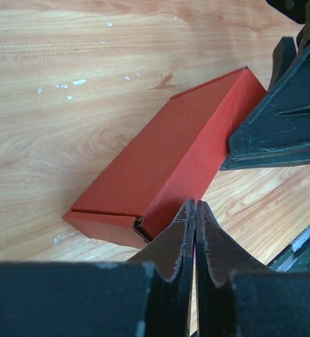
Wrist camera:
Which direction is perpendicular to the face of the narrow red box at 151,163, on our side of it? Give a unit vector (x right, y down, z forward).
(-0.59, -0.71, -0.37)

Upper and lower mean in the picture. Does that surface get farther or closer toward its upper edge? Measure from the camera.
Farther

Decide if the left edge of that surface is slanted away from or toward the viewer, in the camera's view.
Away from the viewer

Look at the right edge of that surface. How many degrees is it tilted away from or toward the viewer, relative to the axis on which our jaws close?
Toward the viewer by 33 deg

